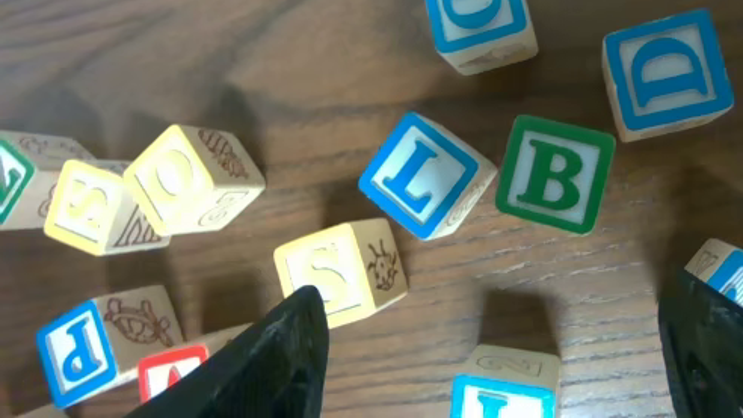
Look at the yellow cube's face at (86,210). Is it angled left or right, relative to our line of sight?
Left.
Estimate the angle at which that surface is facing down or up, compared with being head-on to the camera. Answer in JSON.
{"direction": "none", "degrees": 0}
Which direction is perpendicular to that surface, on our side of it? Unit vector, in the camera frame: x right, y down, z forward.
x=-0.39, y=0.02, z=-0.92
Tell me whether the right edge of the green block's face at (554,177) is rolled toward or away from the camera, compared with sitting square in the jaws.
Toward.
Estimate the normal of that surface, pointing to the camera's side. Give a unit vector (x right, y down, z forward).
x=-0.44, y=0.01, z=-0.90
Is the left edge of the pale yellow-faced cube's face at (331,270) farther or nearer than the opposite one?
Farther.
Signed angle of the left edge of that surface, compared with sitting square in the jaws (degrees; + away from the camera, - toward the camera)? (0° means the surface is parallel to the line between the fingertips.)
12
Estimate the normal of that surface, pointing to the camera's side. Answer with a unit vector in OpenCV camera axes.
x=-0.42, y=0.03, z=-0.91
